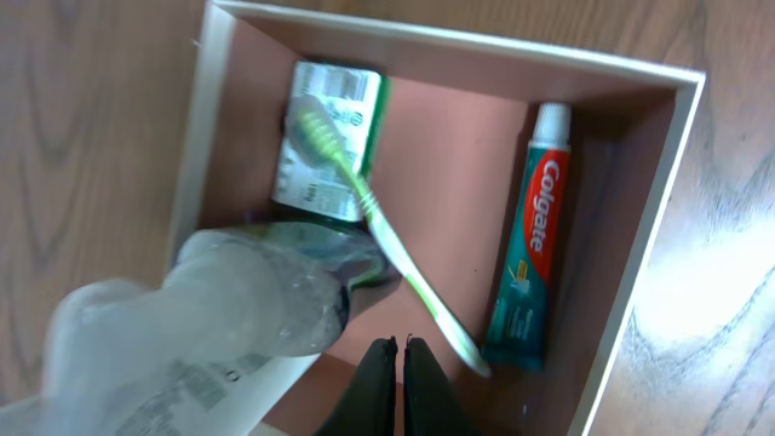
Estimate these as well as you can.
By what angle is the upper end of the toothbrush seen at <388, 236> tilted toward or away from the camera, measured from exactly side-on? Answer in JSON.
{"direction": "toward", "degrees": 9}

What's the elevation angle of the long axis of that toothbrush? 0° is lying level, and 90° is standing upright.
11°

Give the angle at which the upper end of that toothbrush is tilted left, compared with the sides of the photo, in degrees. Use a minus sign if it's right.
34

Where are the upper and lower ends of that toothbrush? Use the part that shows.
<294, 98> and <484, 378>

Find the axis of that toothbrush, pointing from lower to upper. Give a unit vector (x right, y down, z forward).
[-0.56, -0.82, -0.09]

